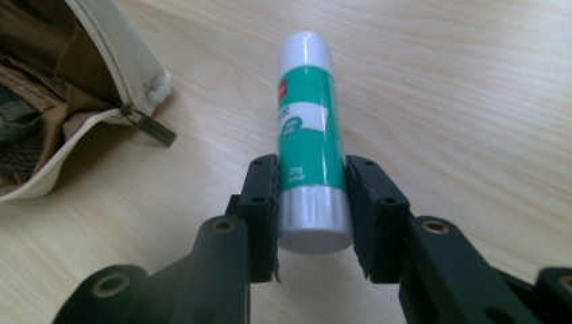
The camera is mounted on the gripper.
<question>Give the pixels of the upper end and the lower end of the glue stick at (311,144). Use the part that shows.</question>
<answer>(307,31) and (314,253)</answer>
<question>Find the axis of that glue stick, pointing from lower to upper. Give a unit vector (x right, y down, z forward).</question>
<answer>x=0.02, y=-0.85, z=0.53</answer>
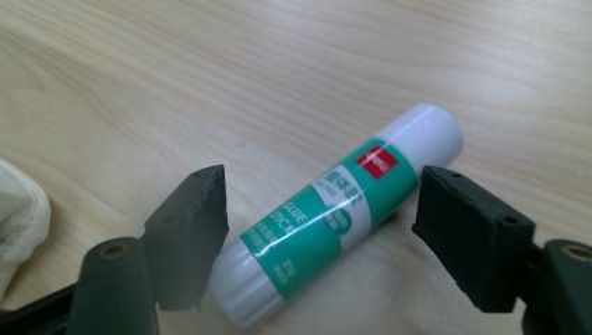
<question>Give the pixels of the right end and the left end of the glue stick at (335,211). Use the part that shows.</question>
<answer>(448,112) and (223,309)</answer>
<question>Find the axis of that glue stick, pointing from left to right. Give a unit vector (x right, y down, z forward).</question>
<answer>x=0.76, y=-0.61, z=0.24</answer>
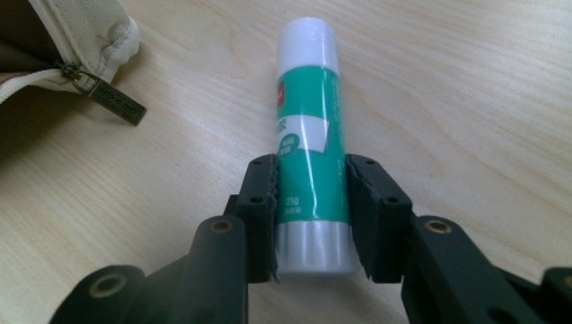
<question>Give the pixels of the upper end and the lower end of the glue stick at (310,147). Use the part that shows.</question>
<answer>(304,17) and (315,273)</answer>
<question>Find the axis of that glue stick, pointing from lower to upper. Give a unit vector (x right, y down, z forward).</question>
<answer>x=-0.01, y=-0.92, z=0.39</answer>
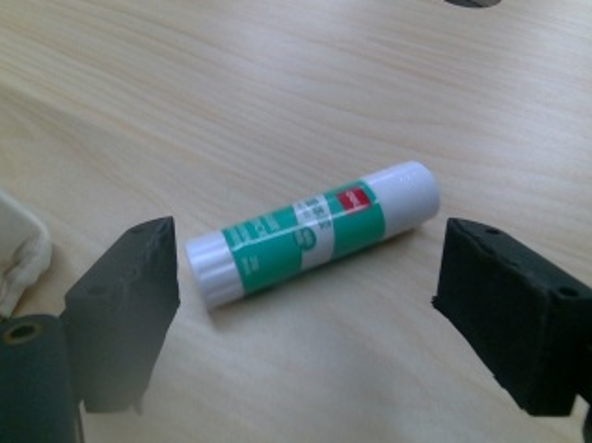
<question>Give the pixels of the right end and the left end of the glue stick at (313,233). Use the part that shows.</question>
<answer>(436,184) and (195,280)</answer>
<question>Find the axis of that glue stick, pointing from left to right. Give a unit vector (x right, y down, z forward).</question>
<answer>x=0.90, y=-0.35, z=0.26</answer>
